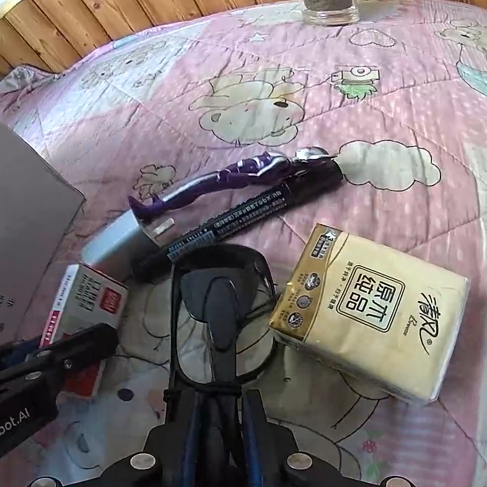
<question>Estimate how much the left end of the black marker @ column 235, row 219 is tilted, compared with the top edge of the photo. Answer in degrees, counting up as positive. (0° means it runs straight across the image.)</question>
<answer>-26</answer>
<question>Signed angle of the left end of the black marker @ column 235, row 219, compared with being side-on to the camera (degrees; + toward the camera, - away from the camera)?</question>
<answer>-1</answer>
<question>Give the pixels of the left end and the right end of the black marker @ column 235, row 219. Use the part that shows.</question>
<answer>column 132, row 274 and column 341, row 171</answer>
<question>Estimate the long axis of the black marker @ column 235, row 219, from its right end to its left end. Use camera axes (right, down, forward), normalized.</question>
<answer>(-0.89, 0.45, 0.02)</answer>
